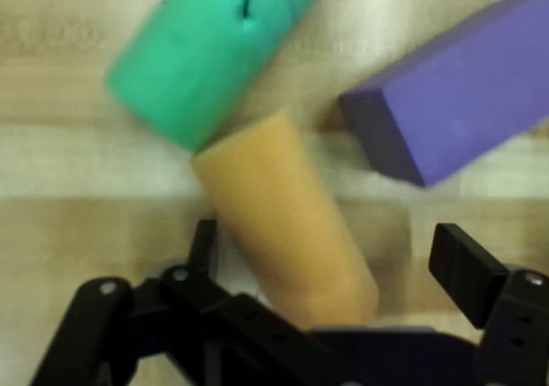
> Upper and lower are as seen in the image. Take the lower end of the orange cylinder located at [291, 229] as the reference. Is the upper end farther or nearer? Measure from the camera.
Nearer
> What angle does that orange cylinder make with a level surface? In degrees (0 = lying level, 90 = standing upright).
2°
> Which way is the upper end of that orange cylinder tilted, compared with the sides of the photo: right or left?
Left
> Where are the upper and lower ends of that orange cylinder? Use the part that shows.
[242, 129] and [344, 336]
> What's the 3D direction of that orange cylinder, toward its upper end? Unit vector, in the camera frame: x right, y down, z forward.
(-0.43, -0.87, -0.26)
